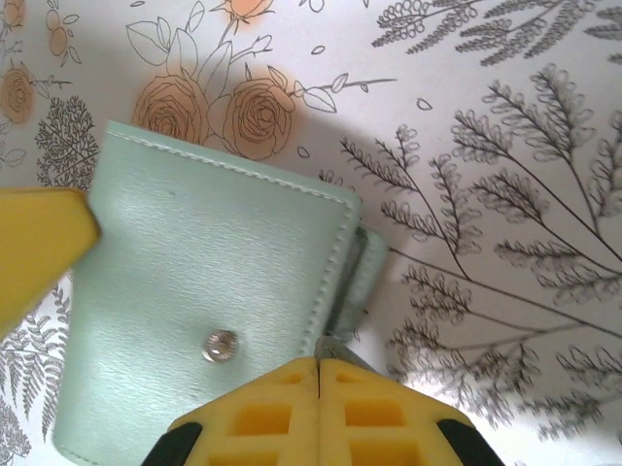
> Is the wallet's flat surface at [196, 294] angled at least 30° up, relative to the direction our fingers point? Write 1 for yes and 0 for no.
0
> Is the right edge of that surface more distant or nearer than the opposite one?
nearer
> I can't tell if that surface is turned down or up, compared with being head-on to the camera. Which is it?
down
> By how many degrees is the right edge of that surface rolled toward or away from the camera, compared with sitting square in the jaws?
7° toward the camera
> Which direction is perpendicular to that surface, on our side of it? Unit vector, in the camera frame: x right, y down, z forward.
(-0.13, 0.13, -0.98)
